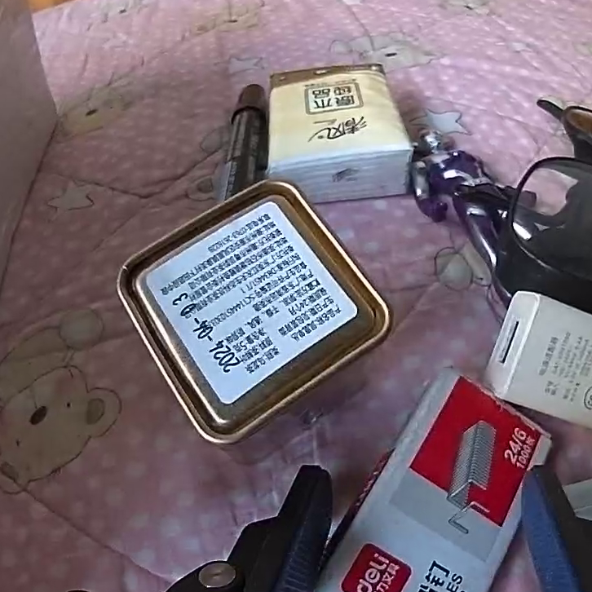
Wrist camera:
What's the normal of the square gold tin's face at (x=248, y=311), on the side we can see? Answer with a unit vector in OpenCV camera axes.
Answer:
x=0.02, y=-0.38, z=-0.92
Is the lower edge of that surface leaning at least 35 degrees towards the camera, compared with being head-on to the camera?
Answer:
Nope.
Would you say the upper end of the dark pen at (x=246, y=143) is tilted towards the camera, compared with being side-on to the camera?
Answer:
Nope.
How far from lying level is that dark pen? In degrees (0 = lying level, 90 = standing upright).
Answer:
7 degrees.
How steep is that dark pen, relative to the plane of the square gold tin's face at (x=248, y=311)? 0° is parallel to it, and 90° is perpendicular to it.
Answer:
22 degrees.
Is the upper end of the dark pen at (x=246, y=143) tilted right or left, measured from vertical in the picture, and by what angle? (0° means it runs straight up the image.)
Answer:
Right by 11 degrees.
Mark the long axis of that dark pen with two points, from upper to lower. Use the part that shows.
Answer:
(x=258, y=85) and (x=236, y=202)
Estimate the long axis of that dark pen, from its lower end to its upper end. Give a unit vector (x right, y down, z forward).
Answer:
x=-0.02, y=-0.72, z=0.70
